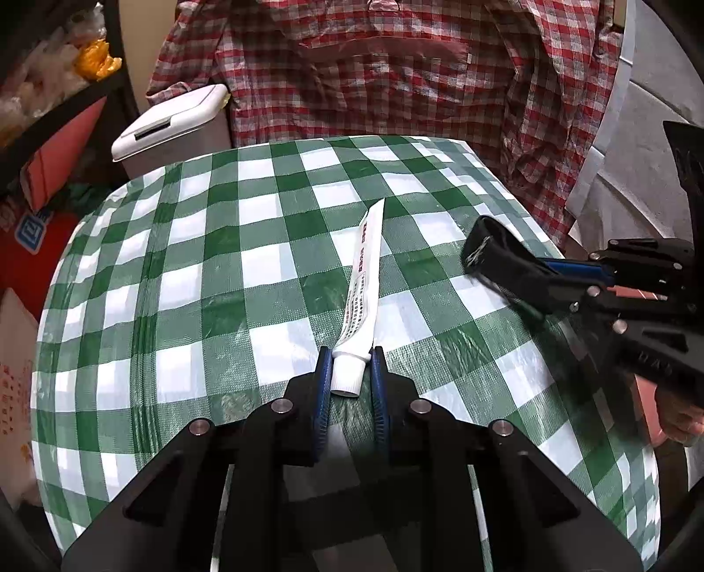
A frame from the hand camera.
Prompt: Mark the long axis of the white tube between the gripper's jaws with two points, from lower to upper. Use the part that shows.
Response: (346, 396) and (375, 197)

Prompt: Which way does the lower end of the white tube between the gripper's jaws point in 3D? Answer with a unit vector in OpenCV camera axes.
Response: [-0.13, 0.75, -0.64]

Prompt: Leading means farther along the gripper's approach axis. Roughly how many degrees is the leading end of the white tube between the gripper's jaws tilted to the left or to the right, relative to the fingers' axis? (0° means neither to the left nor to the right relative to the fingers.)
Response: To the right by 9°.

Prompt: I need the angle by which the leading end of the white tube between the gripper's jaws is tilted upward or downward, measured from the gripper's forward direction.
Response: Upward by 34°.

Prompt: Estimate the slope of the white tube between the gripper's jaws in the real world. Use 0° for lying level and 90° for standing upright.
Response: 6°.

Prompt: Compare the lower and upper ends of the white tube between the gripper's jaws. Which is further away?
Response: The upper end.

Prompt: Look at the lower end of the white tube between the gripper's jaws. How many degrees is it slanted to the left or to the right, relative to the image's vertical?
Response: To the left by 8°.

